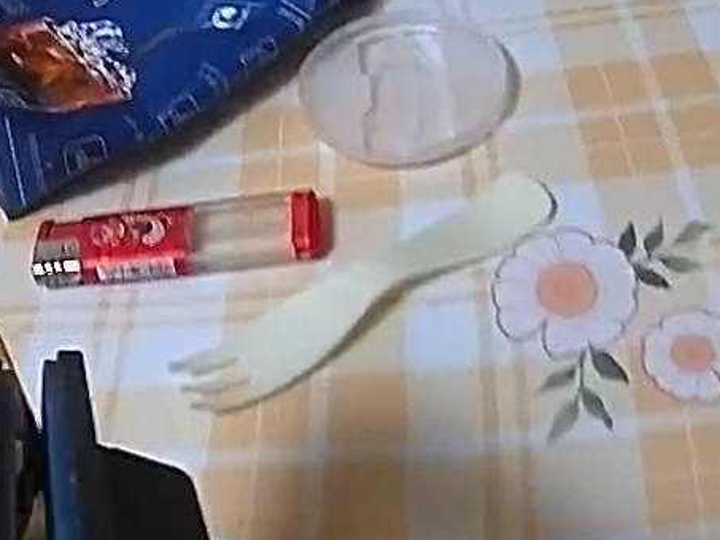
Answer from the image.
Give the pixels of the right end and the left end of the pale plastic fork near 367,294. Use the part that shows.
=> 542,179 and 186,401
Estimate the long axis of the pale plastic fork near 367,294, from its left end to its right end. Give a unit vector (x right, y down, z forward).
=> [0.83, -0.50, 0.24]
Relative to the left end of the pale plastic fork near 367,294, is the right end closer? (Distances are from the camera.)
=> No
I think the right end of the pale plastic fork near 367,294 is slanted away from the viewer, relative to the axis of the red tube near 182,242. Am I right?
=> Yes
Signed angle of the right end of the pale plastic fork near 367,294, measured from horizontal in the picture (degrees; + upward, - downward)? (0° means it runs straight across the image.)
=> 32
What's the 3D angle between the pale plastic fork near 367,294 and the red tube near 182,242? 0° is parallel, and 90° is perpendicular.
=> 27 degrees
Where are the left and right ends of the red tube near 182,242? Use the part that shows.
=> 29,261 and 334,221
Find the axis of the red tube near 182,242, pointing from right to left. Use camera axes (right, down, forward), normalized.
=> [-0.99, 0.13, -0.01]
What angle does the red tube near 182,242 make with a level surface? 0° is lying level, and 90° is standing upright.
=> 3 degrees
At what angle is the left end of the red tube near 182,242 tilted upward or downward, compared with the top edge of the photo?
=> Down by 8 degrees
